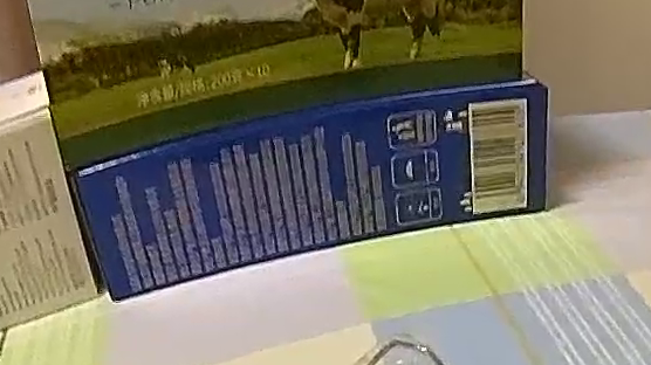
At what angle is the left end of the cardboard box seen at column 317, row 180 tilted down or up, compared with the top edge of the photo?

12° down

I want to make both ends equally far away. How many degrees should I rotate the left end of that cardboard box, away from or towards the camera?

turn it 6° away from the camera

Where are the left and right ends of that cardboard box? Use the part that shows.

column 88, row 244 and column 552, row 141

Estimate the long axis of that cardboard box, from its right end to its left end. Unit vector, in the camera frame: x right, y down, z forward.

(-0.97, 0.20, -0.10)

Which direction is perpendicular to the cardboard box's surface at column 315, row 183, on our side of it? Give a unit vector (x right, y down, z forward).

(0.16, 0.31, -0.94)

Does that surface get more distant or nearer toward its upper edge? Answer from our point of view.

nearer

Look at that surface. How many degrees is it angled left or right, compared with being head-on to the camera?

9° right

